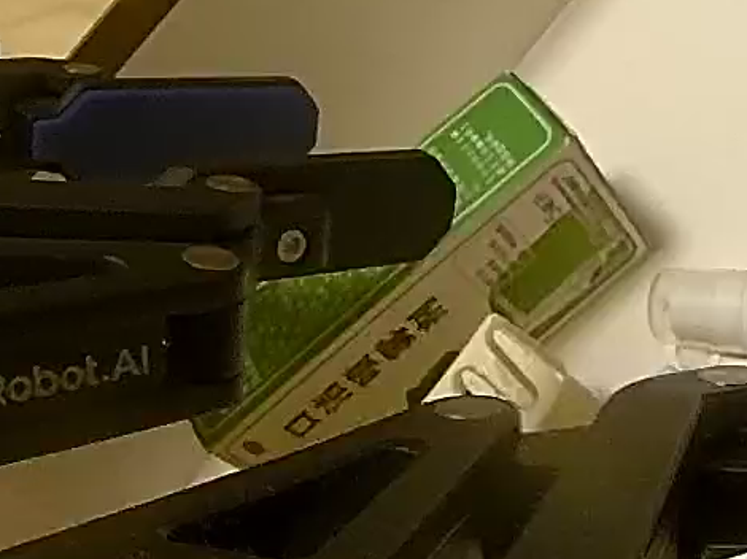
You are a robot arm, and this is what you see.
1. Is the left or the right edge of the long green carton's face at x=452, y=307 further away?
Right.
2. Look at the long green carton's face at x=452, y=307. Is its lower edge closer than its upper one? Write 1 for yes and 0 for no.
0
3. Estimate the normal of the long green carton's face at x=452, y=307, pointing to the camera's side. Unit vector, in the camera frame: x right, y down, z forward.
[0.42, 0.61, -0.67]
